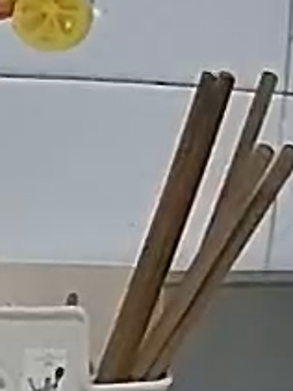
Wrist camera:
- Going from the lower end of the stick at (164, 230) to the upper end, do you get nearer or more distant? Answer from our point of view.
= nearer
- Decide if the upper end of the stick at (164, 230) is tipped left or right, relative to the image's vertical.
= right
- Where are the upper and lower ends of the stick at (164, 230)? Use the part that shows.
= (218, 75) and (106, 384)
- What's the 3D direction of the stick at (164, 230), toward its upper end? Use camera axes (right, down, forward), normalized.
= [0.32, -0.89, -0.33]
